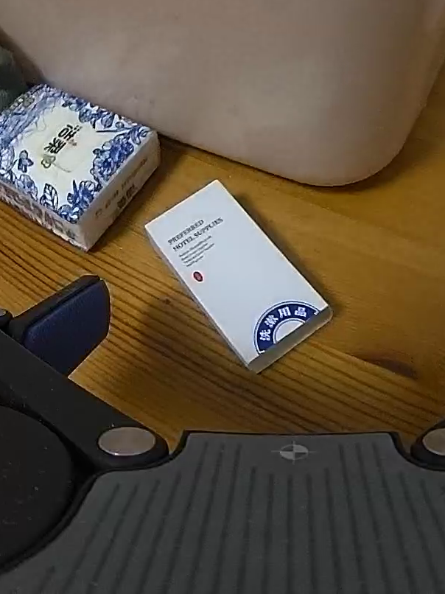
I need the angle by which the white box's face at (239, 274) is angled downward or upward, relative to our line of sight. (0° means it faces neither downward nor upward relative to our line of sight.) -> 26 degrees up
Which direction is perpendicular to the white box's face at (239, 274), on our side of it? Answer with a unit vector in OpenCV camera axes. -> [-0.08, -0.40, -0.91]
